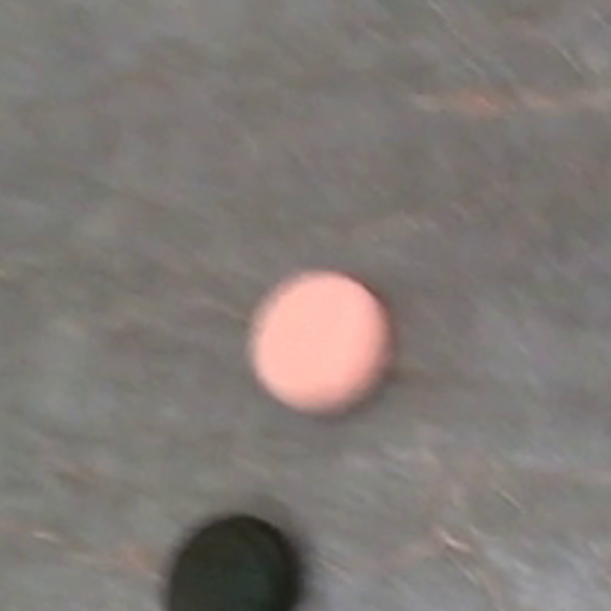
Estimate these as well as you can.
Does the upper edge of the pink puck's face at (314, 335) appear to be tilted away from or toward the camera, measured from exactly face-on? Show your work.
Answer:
Normal (right, down, forward): x=-0.48, y=-0.38, z=-0.79
Result: away
